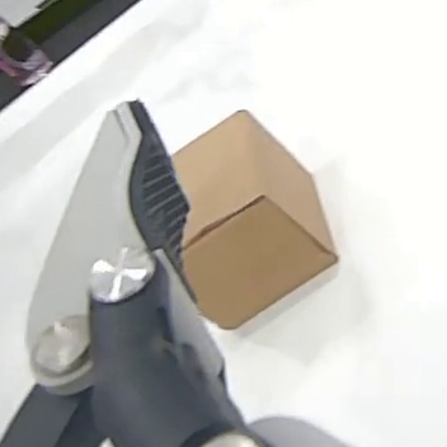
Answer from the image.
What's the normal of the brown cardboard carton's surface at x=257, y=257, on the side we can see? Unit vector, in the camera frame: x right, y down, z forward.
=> (0.11, 0.70, -0.71)
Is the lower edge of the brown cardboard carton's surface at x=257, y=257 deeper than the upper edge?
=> yes
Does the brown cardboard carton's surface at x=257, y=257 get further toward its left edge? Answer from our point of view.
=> no
